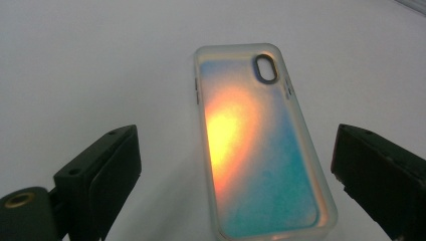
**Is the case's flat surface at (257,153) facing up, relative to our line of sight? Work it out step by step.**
Normal (right, down, forward): x=0.07, y=-0.47, z=-0.88
Result: Yes

